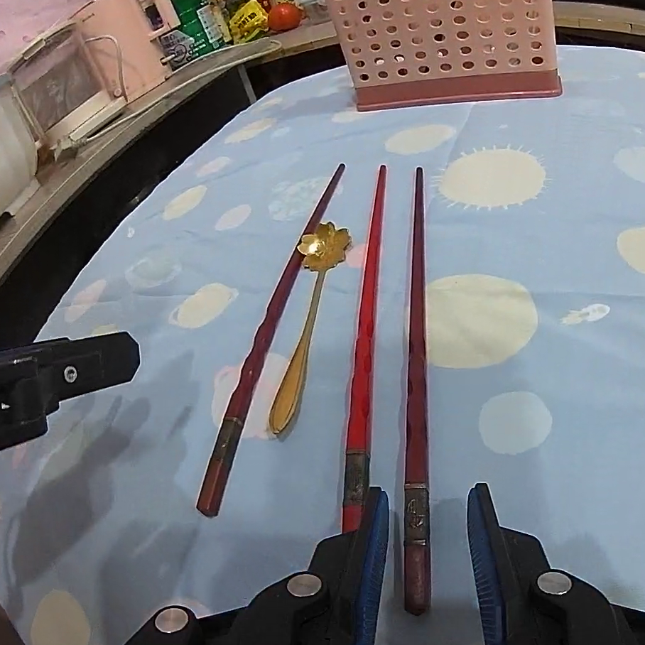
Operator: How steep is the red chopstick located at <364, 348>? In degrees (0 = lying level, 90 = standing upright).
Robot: 1°
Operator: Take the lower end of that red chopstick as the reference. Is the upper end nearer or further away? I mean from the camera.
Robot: further away
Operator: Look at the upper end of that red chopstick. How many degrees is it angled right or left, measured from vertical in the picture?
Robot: 4° right
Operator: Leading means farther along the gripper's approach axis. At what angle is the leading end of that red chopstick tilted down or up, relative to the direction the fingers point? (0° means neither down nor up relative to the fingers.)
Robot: 41° up
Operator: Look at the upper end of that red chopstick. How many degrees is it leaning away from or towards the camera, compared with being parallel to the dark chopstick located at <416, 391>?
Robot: 1° away
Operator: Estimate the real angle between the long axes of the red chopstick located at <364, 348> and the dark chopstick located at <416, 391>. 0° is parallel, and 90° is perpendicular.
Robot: 1°
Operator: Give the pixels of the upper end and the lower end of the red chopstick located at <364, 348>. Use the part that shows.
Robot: <382, 165> and <354, 533>
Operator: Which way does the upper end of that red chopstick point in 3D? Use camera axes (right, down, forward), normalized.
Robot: (0.12, -0.72, 0.68)
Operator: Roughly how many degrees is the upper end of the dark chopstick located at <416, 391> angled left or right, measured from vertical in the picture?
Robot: 0°
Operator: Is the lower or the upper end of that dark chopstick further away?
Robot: upper
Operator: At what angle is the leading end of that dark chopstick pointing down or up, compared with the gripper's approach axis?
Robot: 41° up
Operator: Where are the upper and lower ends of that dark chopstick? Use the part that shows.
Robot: <419, 167> and <416, 614>
